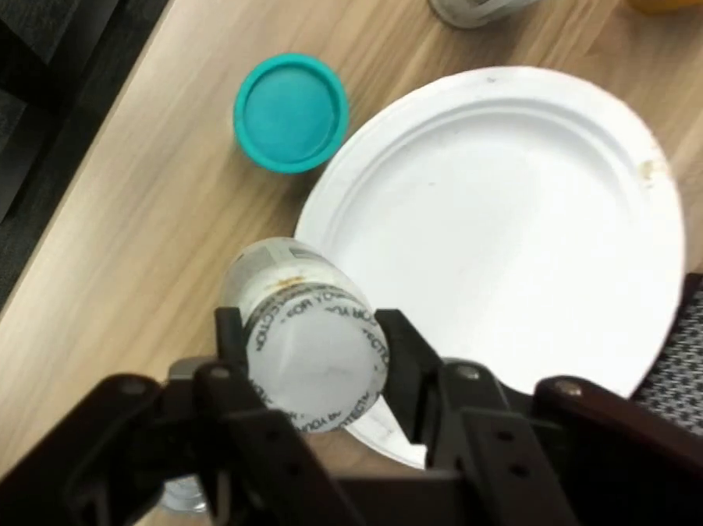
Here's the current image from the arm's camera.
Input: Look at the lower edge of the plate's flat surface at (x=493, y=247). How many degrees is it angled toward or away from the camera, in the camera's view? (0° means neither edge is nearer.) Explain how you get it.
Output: Normal (right, down, forward): (0.30, 0.18, -0.94)
Result: away by 10°
